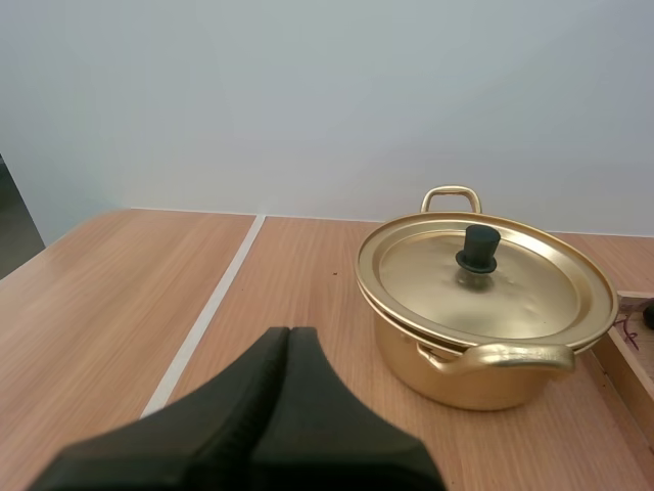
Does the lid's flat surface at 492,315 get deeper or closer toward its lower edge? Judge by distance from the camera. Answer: closer
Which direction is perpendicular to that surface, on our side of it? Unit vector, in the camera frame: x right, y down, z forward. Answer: (0.02, -0.88, -0.48)
